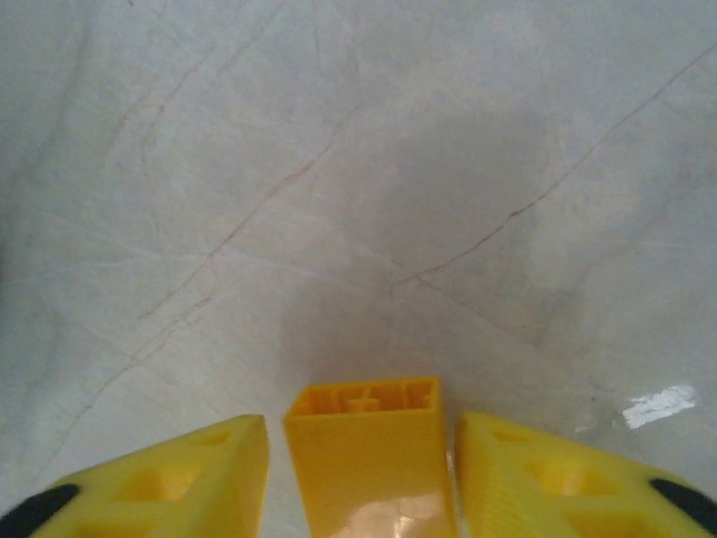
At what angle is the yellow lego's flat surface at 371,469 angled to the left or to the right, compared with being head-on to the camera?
Left by 11 degrees.
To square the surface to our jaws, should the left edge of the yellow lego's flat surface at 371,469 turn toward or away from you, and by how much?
Turn it toward me by 10 degrees.
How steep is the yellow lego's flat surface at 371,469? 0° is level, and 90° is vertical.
3 degrees.
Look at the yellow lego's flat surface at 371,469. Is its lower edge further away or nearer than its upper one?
Further away.
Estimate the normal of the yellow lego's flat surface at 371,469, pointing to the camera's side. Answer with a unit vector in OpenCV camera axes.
(-0.17, 0.22, -0.96)
